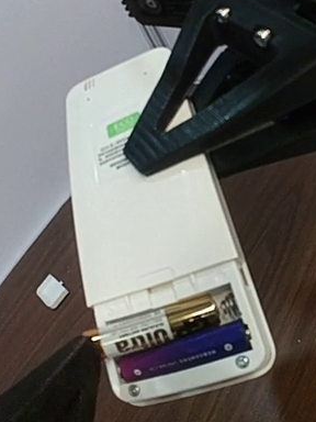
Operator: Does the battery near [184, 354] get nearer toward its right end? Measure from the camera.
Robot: Yep.
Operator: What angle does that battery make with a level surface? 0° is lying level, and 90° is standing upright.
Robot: 3 degrees.
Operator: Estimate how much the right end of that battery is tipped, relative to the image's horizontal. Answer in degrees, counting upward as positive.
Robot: 17
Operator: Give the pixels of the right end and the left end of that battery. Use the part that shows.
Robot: [249, 332] and [119, 372]
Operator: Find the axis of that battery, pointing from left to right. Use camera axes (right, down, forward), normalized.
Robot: (0.89, -0.37, -0.26)
